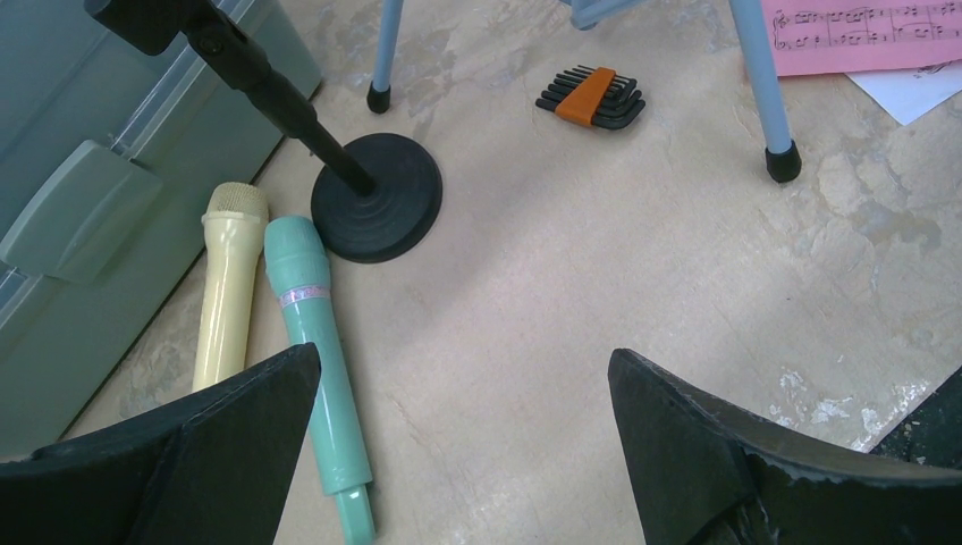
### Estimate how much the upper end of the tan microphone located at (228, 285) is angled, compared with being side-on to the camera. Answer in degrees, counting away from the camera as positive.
8

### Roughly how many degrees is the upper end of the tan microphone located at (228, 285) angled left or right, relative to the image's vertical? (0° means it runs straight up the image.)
5 degrees right.

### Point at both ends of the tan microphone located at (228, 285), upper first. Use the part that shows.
(238, 182) and (219, 391)

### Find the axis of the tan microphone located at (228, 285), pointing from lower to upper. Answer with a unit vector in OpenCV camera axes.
[0.00, -0.98, 0.18]

